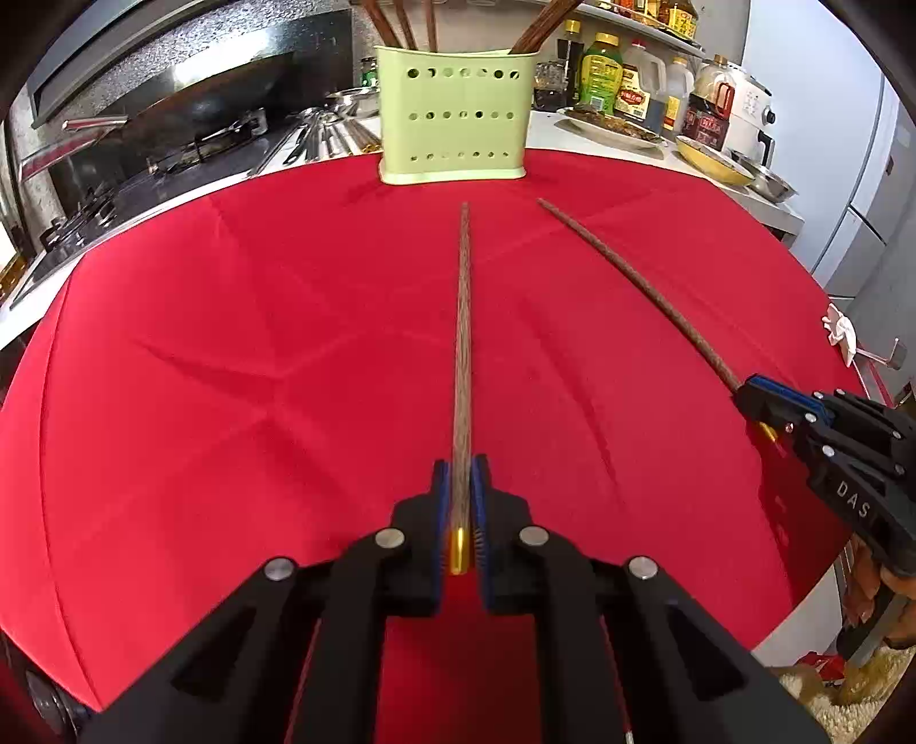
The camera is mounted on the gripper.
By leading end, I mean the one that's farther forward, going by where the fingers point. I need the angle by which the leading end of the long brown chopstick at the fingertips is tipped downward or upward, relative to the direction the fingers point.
38 degrees upward

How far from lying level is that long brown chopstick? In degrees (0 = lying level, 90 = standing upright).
2 degrees

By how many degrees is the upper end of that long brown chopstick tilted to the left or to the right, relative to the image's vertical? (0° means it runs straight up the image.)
1 degree to the right

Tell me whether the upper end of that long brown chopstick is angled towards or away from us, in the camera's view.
away from us

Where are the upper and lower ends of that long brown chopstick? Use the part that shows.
column 465, row 203 and column 459, row 575

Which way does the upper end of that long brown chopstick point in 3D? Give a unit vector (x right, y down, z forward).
(0.02, -0.78, 0.63)

